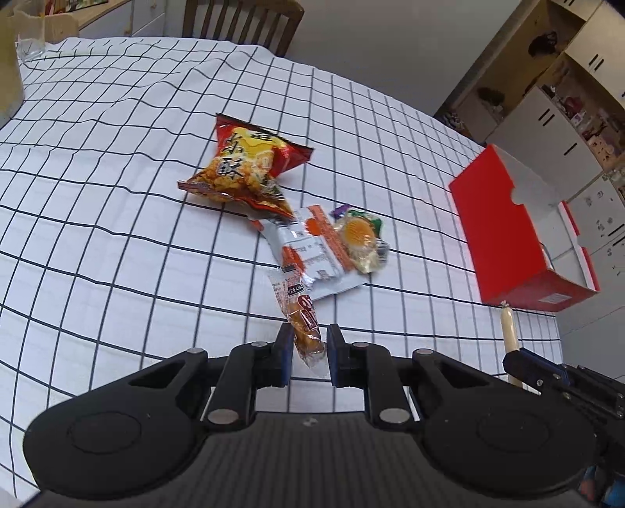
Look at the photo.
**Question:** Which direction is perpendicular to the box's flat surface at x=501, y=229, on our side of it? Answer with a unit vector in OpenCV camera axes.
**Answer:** x=-0.94, y=-0.17, z=-0.30

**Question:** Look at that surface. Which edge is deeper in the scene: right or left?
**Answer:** left

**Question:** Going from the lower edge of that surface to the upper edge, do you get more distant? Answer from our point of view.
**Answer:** yes

